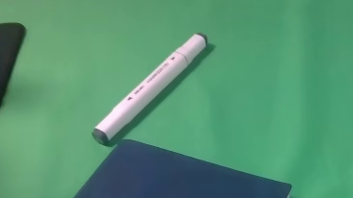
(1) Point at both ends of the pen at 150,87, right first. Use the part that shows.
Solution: 205,37 and 95,139
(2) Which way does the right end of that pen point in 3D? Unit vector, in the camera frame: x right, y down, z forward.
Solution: x=0.61, y=-0.61, z=0.51
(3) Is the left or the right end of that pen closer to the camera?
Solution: left
